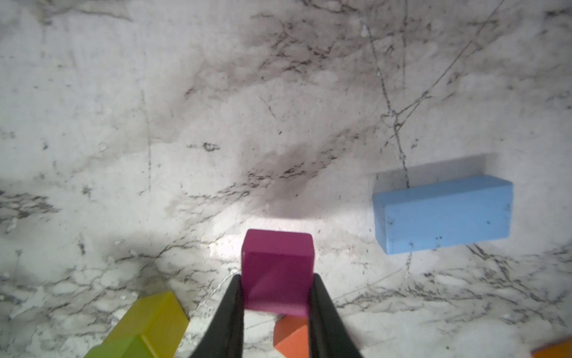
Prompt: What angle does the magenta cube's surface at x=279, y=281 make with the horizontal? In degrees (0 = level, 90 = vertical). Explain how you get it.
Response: Normal (right, down, forward): [-0.02, 0.27, -0.96]
Up: [-0.02, 0.31, -0.95]
Result: 2 degrees.

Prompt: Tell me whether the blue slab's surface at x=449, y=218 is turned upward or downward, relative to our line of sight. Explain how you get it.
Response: Normal (right, down, forward): [-0.01, 0.31, -0.95]
Result: Downward.

